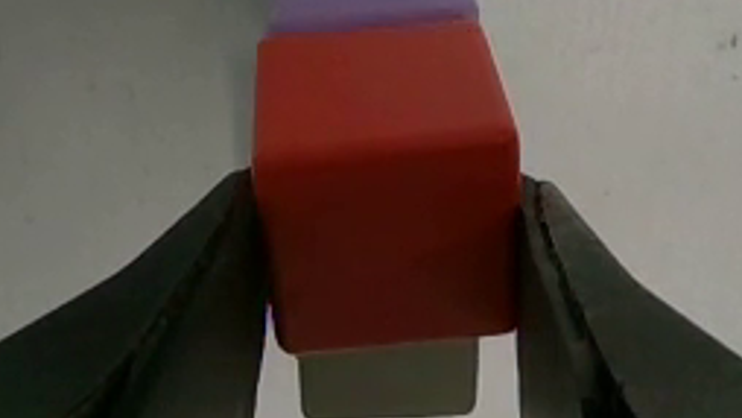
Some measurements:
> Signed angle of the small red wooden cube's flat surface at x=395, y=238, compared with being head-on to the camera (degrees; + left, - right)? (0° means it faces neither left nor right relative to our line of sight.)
-5
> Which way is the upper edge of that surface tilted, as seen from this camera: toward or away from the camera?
Toward
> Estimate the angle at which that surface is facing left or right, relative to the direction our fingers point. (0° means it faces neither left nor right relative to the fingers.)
7 degrees right
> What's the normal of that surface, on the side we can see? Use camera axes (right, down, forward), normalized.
(0.05, 0.56, -0.83)
